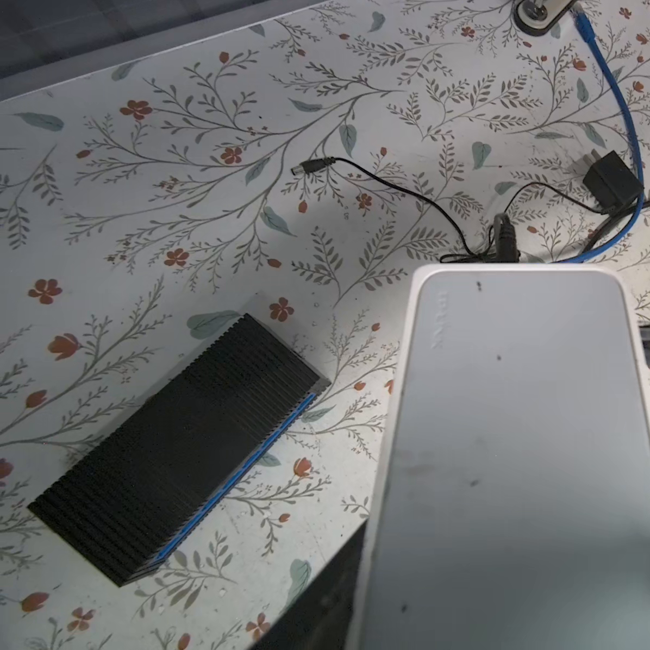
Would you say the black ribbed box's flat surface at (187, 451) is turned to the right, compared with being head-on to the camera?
no

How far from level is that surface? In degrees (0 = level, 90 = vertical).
1 degree

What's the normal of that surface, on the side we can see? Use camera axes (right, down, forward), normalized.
(-0.23, -0.27, -0.94)

